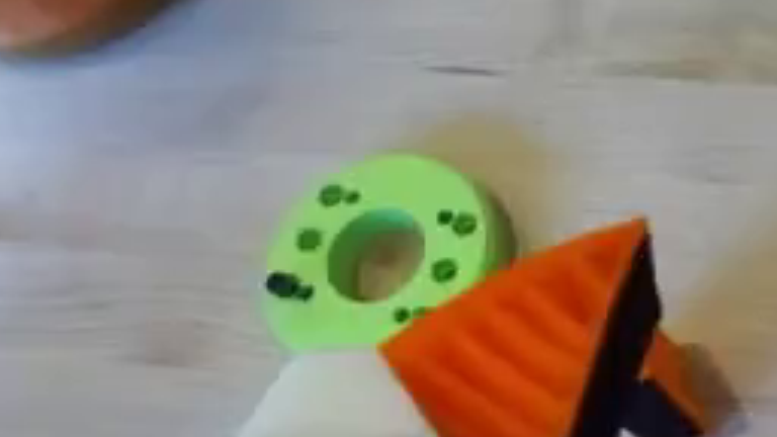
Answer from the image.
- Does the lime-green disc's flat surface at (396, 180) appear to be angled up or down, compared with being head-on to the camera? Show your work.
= Normal (right, down, forward): [-0.44, -0.37, -0.82]
Result: up
